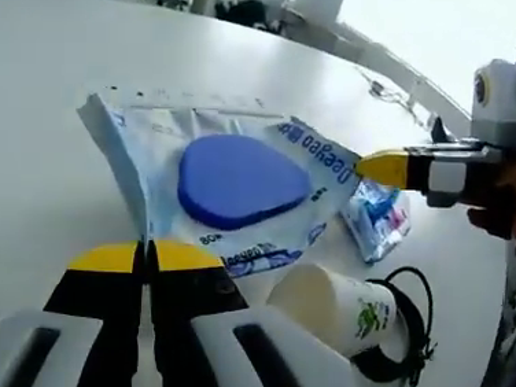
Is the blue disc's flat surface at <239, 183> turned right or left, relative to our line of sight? right
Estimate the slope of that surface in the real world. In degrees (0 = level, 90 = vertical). 3°
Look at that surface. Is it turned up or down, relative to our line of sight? up
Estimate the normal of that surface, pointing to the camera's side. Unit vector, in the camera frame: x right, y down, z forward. (0.45, -0.63, -0.64)
